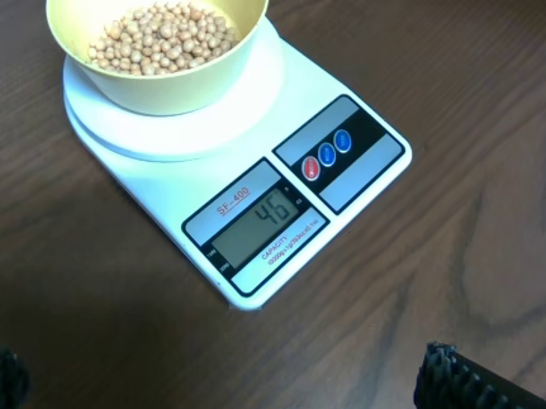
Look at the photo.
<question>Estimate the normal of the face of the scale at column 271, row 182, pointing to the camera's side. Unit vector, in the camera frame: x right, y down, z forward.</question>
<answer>x=0.18, y=-0.38, z=-0.91</answer>
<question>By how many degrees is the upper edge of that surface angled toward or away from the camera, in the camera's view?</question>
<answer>26 degrees away from the camera</answer>
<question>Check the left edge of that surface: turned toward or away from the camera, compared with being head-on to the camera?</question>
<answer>toward the camera</answer>
